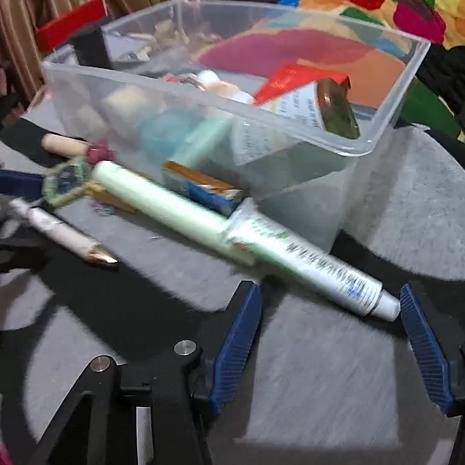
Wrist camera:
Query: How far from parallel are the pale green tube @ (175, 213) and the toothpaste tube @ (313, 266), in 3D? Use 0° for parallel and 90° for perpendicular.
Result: 5°
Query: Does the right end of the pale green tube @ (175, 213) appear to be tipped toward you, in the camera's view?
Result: yes
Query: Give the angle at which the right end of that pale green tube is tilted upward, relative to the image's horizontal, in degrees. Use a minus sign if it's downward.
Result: -31
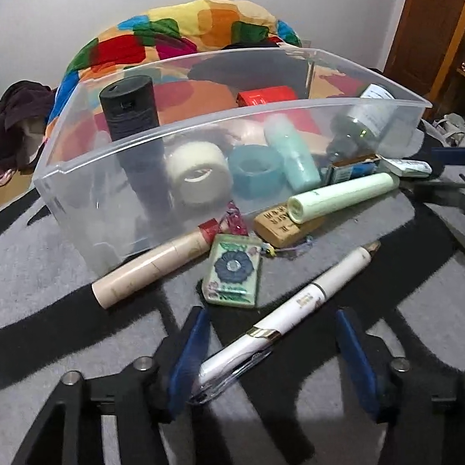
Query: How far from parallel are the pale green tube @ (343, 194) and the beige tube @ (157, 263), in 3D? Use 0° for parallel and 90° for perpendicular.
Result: 7°
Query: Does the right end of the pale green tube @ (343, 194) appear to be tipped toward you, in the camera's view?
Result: no
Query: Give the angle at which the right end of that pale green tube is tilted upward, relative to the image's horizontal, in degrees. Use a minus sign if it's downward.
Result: 19
